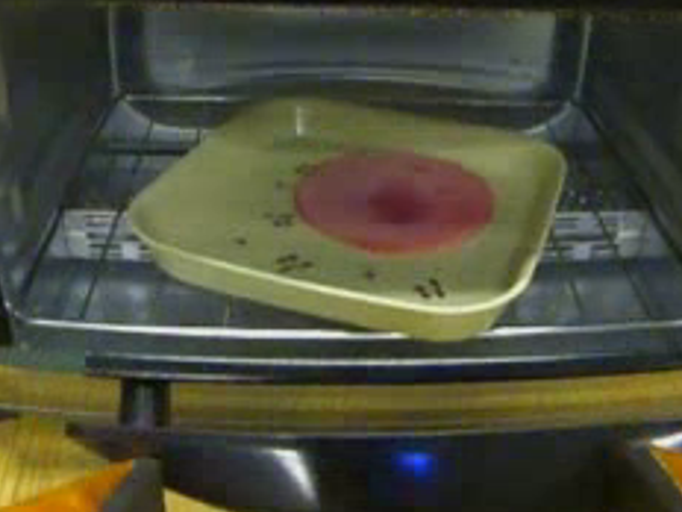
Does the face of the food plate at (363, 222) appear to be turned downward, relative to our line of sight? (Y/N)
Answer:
N
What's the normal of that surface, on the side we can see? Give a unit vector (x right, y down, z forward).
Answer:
x=0.04, y=-0.81, z=-0.59
